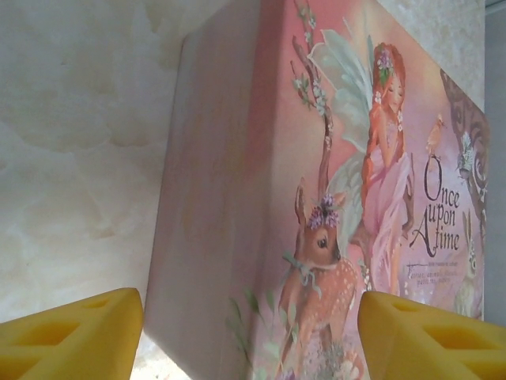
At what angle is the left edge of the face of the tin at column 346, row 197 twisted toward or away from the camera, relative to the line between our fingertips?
39 degrees toward
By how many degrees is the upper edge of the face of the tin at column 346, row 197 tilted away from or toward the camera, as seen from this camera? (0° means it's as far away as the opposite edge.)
3 degrees toward
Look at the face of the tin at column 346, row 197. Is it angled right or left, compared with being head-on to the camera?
Right
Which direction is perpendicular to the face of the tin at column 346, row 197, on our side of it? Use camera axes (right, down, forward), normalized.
x=0.64, y=0.01, z=-0.77
